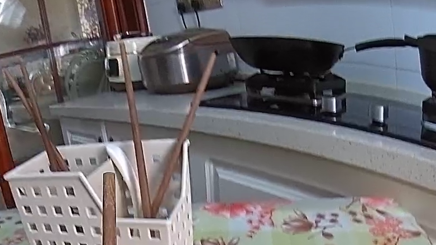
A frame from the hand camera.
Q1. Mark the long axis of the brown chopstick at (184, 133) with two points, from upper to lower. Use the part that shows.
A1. (214, 52) and (151, 214)

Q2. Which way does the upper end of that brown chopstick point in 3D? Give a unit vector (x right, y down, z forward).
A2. [0.36, -0.91, 0.19]

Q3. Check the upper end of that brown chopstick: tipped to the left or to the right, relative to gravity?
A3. to the right

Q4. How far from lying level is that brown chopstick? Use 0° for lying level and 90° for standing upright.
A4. 56°

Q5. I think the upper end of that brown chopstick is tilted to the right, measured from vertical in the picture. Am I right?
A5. yes

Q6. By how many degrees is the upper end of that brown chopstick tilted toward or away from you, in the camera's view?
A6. 8° away from me

